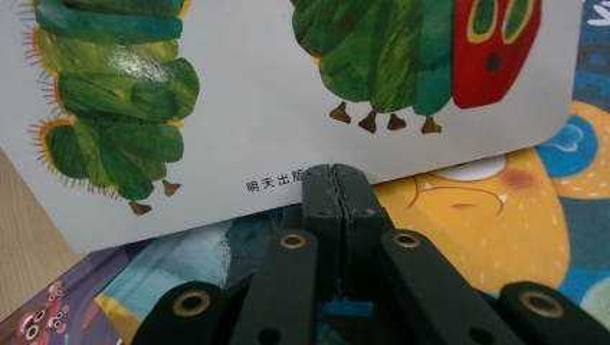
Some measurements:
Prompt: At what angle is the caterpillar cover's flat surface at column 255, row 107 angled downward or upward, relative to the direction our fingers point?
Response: Down by 3°.

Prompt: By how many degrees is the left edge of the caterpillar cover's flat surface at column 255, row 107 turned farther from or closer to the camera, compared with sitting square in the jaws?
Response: Closer by 2°.

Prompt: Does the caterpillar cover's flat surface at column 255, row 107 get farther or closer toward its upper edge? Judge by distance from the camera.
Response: Closer.

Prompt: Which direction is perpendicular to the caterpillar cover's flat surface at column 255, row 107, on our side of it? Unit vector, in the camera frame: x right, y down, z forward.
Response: x=0.04, y=0.36, z=-0.93

